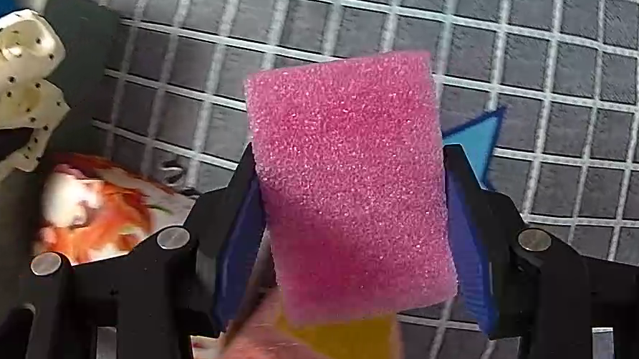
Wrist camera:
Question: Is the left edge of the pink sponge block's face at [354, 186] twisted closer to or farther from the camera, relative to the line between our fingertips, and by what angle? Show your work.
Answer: Normal (right, down, forward): [-0.04, 0.26, -0.97]
Line between the fingertips: [1.00, 0.01, -0.08]
Result: 2° closer

